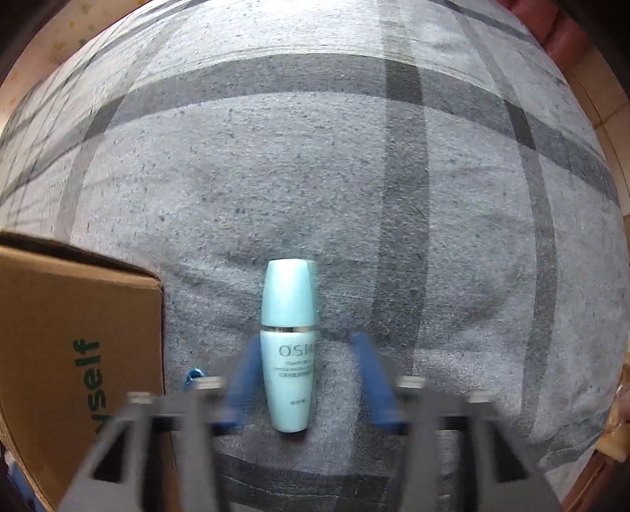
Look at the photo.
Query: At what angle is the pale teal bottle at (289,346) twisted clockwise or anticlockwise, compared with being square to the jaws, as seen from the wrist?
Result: 1° anticlockwise
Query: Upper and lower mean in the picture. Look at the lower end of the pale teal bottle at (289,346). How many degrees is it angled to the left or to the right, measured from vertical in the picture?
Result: 2° to the right
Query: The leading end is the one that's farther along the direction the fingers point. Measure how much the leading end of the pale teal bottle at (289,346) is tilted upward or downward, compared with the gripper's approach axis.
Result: 69° upward
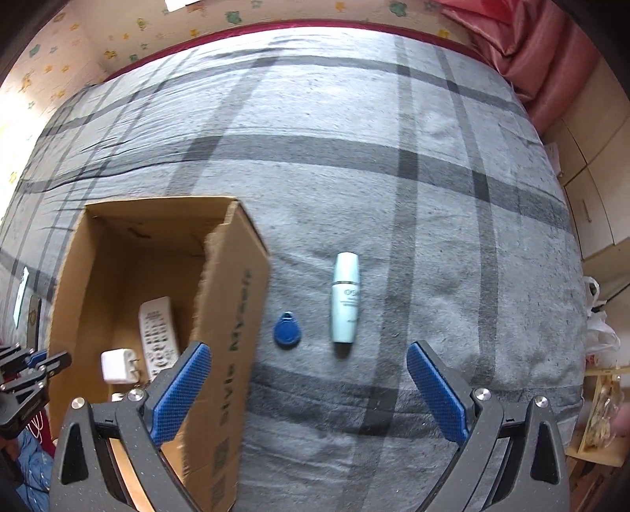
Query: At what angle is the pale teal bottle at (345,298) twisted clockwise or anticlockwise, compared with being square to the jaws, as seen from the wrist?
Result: 4° clockwise
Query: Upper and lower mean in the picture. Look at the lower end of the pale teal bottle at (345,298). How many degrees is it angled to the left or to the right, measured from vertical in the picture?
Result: 2° to the left
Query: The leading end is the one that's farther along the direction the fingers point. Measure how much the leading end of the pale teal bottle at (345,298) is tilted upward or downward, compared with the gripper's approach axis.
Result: 59° upward
